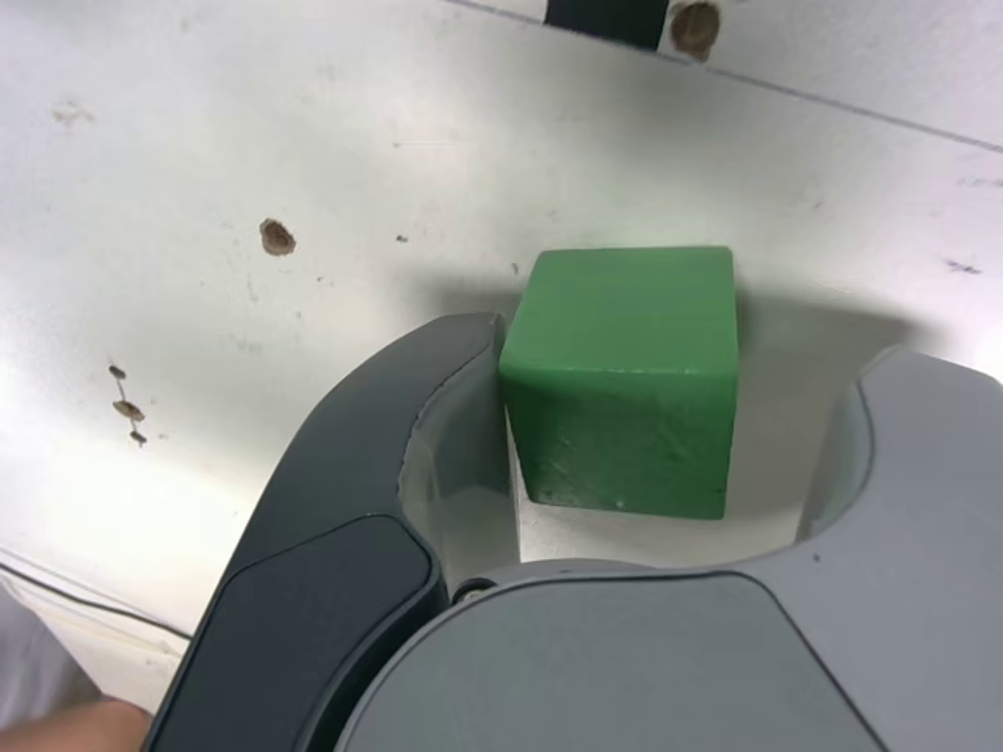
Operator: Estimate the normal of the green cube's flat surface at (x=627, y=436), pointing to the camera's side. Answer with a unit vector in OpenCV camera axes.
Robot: [-0.25, 0.61, -0.75]
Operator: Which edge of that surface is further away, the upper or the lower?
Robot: Lower
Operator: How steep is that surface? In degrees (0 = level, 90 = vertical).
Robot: 4 degrees
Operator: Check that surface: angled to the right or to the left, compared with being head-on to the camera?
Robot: Left
